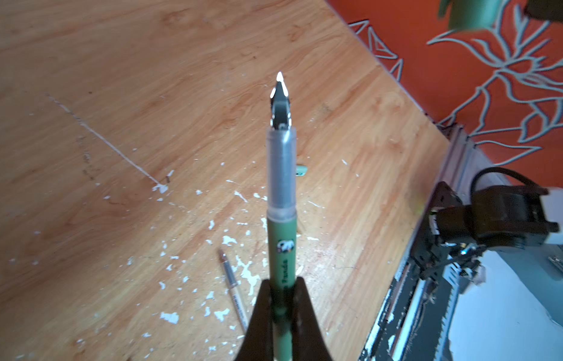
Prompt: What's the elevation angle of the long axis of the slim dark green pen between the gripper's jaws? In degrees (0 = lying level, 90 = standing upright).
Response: 29°

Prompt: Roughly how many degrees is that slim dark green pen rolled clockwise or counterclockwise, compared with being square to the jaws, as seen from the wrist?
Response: 1° counterclockwise

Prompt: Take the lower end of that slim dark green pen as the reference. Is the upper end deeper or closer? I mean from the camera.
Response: closer

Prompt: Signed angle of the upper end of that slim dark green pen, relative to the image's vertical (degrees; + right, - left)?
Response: 0

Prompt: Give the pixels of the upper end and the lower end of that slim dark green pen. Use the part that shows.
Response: (281, 72) and (283, 360)

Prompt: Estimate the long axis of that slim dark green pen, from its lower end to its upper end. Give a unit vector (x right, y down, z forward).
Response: x=-0.01, y=-0.97, z=-0.25

